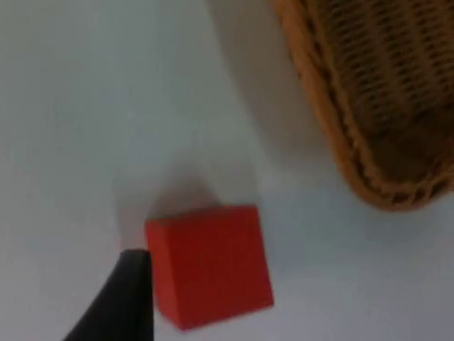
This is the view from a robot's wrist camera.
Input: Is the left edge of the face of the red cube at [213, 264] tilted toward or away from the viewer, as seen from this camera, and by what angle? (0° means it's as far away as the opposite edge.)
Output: 18° toward
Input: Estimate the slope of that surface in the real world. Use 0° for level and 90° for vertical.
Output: 0°
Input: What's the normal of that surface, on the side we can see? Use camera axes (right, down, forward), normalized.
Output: x=0.34, y=-0.09, z=-0.94
